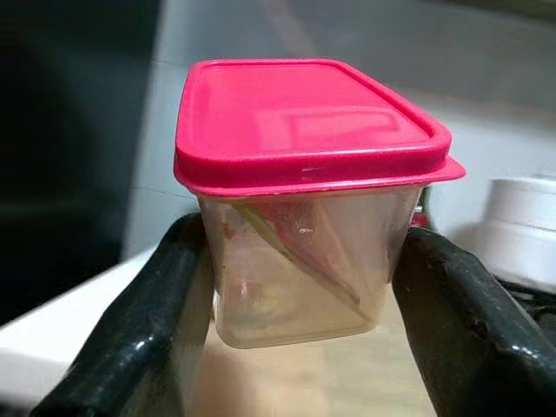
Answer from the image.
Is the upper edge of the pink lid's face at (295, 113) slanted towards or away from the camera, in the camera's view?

away

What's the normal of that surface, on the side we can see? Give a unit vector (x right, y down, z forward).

x=0.02, y=-0.84, z=-0.54

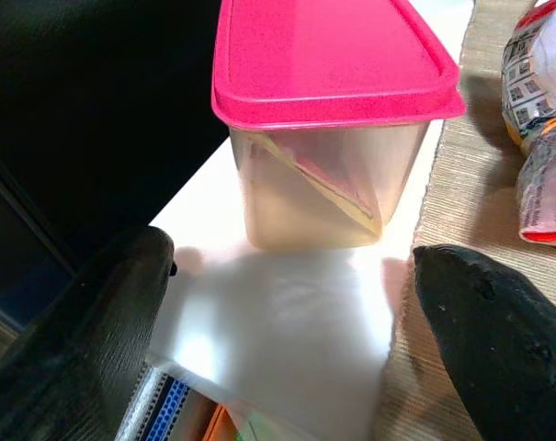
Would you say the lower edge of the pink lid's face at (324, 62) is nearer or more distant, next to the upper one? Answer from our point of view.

nearer

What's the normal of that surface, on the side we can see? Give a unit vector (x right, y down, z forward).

x=-0.01, y=-0.62, z=-0.78

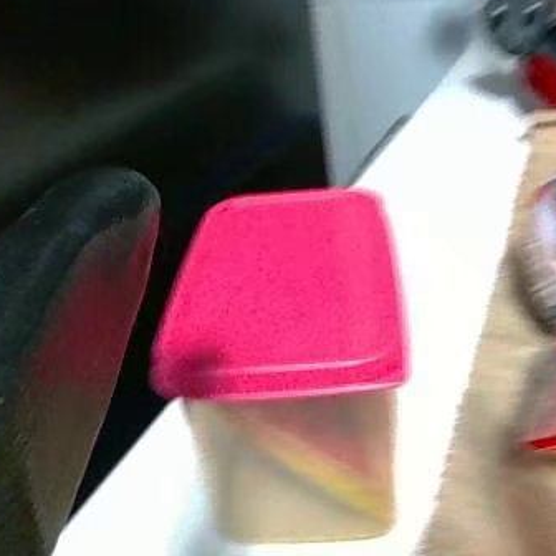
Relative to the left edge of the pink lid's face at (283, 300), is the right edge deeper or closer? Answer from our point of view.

closer

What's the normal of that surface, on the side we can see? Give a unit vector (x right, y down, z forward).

x=-0.12, y=-0.81, z=-0.57

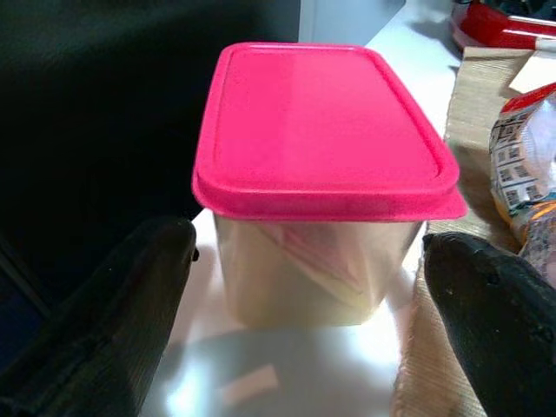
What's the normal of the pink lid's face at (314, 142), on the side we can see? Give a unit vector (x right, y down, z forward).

x=0.03, y=-0.73, z=-0.68

